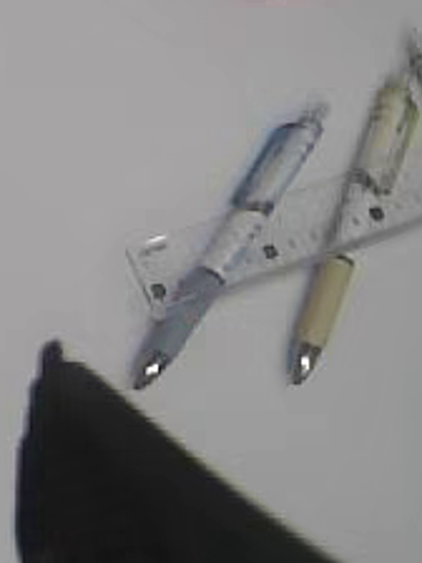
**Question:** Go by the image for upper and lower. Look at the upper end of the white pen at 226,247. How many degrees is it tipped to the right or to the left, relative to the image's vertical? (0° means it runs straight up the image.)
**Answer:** 32 degrees to the right.

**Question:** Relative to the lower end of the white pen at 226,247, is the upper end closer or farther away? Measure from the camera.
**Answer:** Farther away.

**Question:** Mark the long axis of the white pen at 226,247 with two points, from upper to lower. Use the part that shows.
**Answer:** 318,102 and 138,387

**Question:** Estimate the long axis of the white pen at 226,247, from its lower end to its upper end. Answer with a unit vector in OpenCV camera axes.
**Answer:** [0.46, -0.77, 0.43]

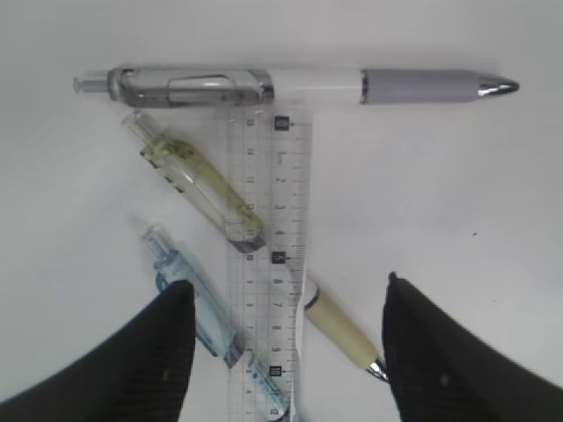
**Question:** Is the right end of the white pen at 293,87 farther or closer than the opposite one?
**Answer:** Farther.

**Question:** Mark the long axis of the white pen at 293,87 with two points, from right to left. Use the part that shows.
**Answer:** 518,88 and 74,85

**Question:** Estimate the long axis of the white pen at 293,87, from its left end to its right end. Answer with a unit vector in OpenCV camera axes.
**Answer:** [0.99, -0.02, 0.10]

